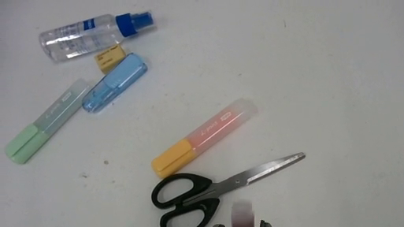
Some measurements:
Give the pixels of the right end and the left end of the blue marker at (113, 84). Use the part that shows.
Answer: (141, 59) and (85, 109)
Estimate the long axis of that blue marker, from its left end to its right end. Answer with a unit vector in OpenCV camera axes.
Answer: (0.74, -0.67, 0.09)
